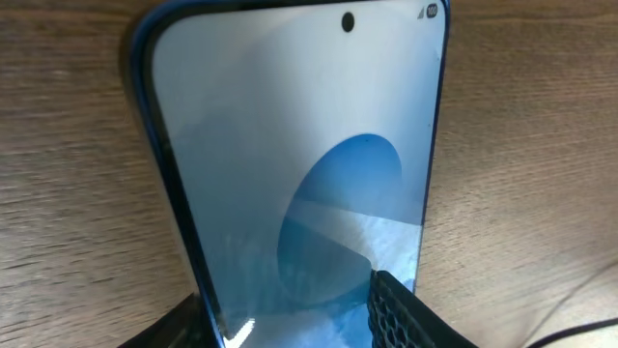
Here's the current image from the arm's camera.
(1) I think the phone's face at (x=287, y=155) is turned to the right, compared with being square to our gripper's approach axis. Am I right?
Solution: yes
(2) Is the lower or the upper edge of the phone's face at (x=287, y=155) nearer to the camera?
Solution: upper
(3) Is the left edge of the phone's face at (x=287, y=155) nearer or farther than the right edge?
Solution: nearer
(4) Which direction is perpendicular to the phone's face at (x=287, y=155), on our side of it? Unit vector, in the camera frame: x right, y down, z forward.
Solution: x=0.40, y=0.38, z=-0.84
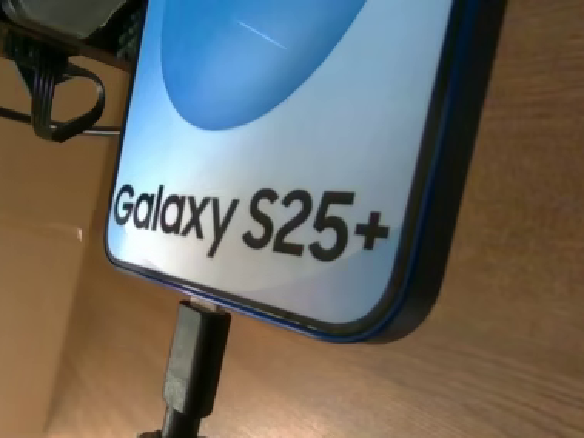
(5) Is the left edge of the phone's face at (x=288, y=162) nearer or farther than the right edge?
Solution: farther
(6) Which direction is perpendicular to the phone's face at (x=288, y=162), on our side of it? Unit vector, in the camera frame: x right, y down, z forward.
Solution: x=-0.64, y=-0.19, z=-0.74
